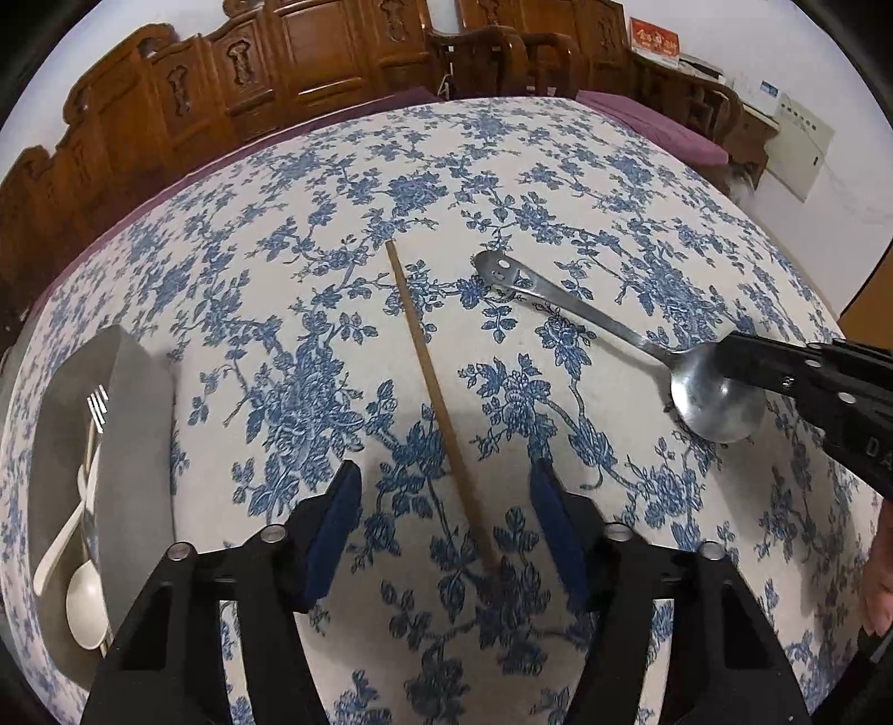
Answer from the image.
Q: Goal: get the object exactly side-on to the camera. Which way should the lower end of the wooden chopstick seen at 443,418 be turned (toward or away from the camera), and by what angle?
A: Turn it 32 degrees away from the camera.
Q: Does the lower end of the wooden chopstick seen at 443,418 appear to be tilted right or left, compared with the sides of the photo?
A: Right.
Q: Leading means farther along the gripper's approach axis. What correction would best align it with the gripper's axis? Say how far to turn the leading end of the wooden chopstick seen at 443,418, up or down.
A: Turn it 44 degrees down.
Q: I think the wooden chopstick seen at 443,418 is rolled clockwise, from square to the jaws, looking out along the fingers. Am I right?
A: No.
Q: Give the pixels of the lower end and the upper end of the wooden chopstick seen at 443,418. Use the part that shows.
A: 500,594 and 388,240
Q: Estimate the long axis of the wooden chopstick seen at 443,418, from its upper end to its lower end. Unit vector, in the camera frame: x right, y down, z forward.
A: x=0.28, y=0.80, z=-0.52
